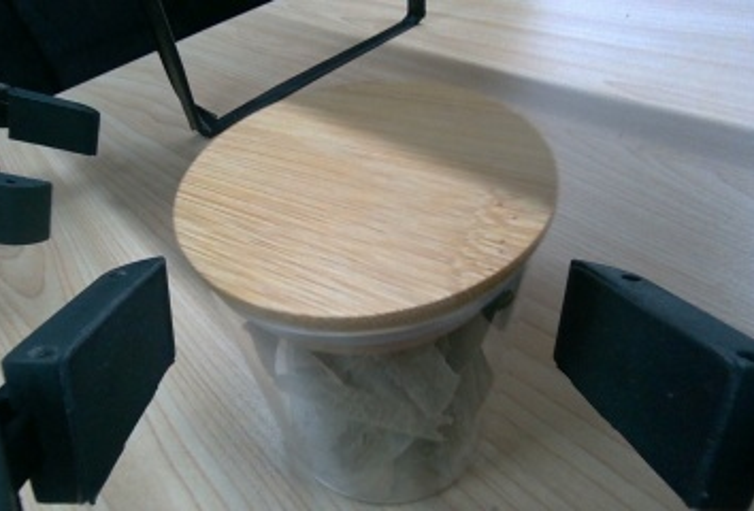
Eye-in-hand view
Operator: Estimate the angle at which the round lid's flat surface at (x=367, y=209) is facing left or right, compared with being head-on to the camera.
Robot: 8° left.
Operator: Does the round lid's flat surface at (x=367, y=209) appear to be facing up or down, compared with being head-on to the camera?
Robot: Up.
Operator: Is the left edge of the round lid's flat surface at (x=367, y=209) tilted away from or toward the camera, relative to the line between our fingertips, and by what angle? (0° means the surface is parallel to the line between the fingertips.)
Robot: 9° away.
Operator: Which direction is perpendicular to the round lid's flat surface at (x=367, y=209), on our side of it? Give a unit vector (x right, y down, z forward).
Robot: [-0.07, -0.70, -0.71]
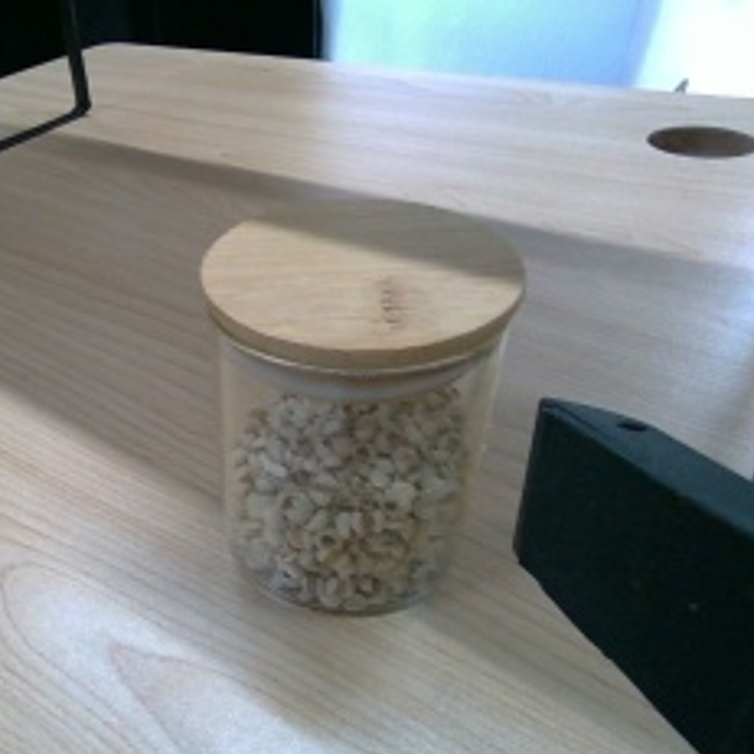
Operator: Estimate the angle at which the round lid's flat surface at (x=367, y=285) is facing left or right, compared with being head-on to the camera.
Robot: 6° right.
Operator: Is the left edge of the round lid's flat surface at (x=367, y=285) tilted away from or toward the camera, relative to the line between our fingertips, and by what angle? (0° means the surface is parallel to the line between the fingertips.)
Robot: 7° away.
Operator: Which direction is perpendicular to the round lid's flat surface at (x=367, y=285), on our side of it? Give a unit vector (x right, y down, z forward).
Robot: [0.07, -0.79, -0.60]
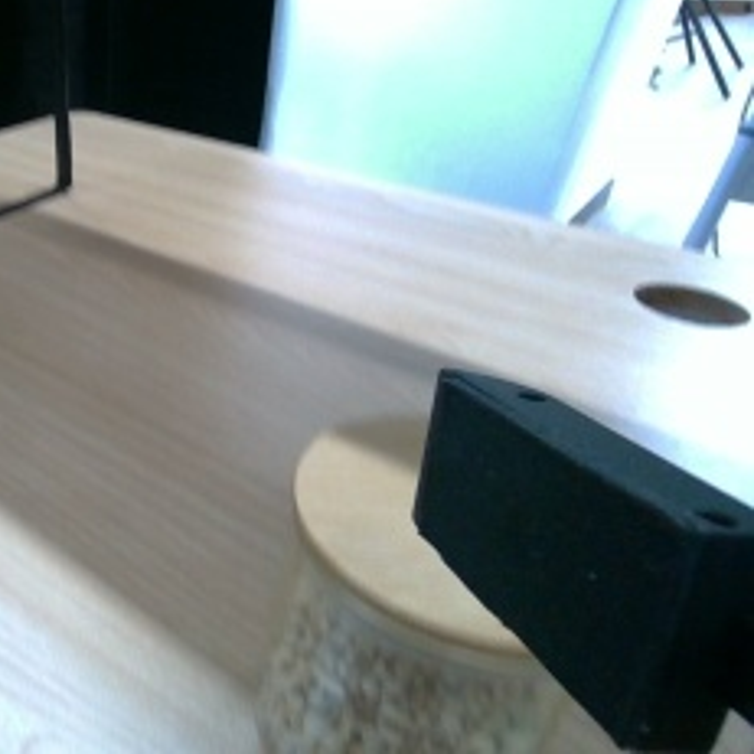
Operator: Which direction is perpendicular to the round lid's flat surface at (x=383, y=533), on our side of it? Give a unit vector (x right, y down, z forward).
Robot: [0.22, -0.82, -0.53]
